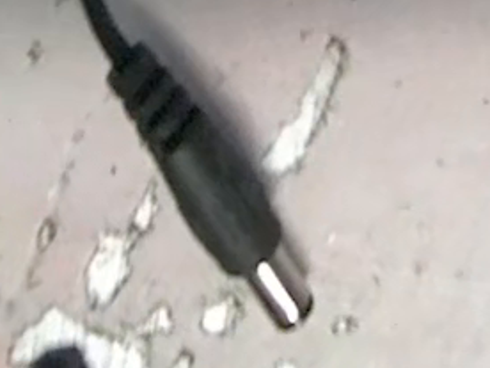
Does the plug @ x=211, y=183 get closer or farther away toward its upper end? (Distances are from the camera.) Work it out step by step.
Ends: upper x=124, y=52; lower x=303, y=321
Axis, lower to upper (right, down, forward): x=-0.55, y=-0.72, z=-0.43
Result: Closer
